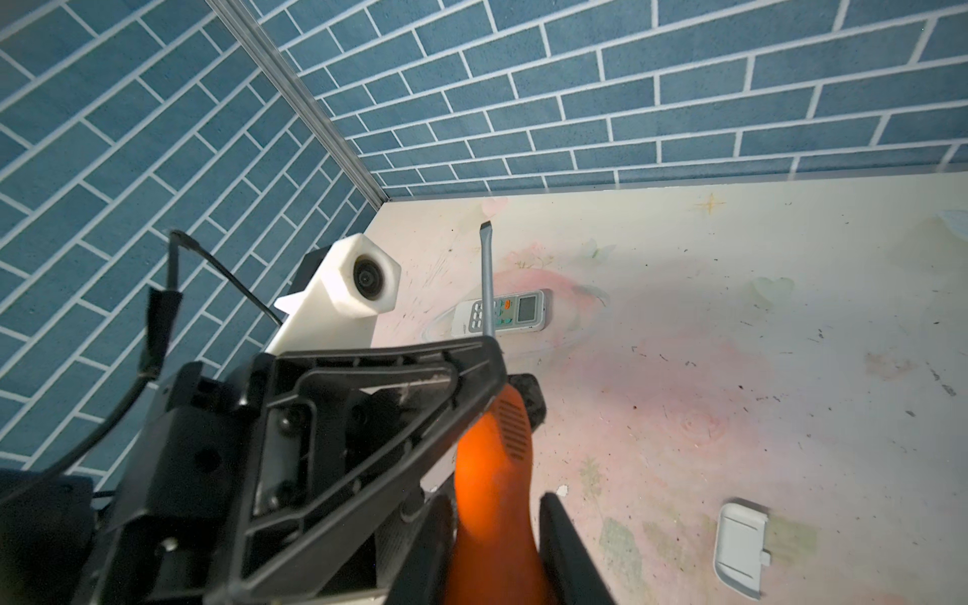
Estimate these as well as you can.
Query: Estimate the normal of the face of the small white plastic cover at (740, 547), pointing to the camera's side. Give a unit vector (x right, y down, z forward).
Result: (-0.41, -0.57, -0.71)
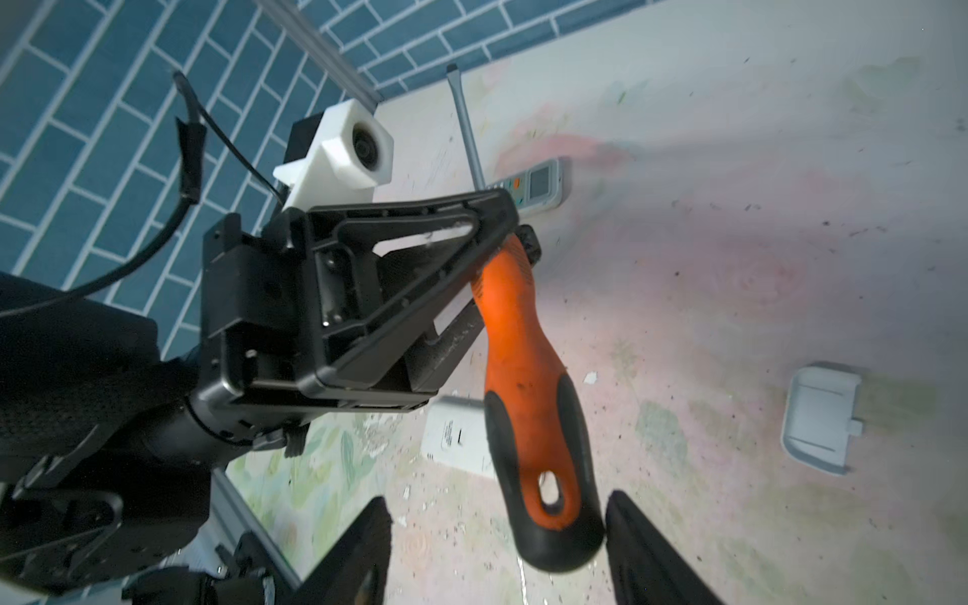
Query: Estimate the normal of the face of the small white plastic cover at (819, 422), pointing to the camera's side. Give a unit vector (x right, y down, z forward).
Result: (-0.57, -0.34, -0.75)
